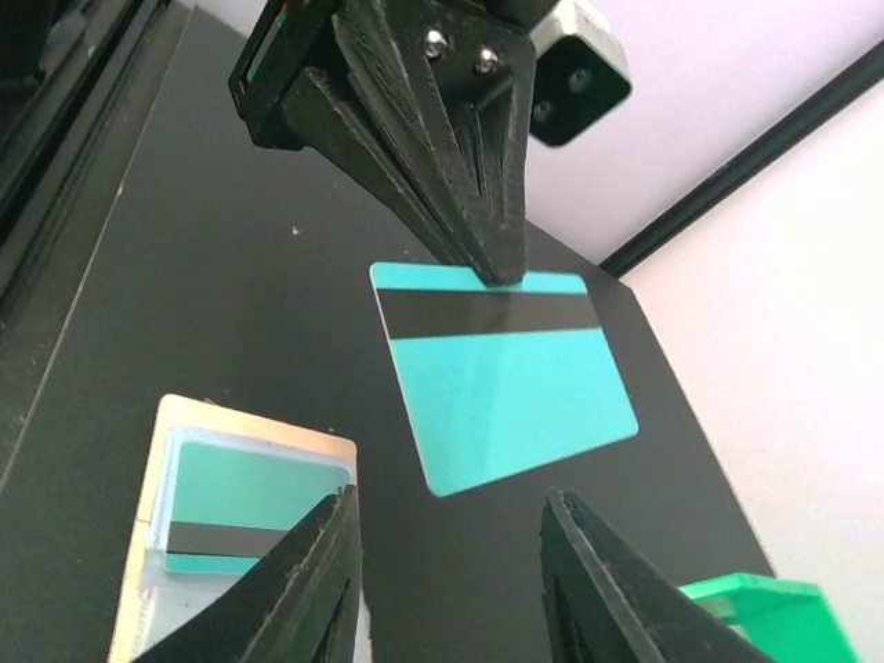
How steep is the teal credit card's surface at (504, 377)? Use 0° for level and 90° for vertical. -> 14 degrees.
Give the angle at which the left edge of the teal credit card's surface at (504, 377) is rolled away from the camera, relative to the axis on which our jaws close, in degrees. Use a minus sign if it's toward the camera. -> -38
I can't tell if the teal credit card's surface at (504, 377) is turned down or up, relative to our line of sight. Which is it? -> Up.
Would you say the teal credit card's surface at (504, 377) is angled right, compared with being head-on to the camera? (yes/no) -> Yes.
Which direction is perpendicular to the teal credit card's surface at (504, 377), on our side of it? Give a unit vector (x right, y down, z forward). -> (0.60, -0.39, -0.70)
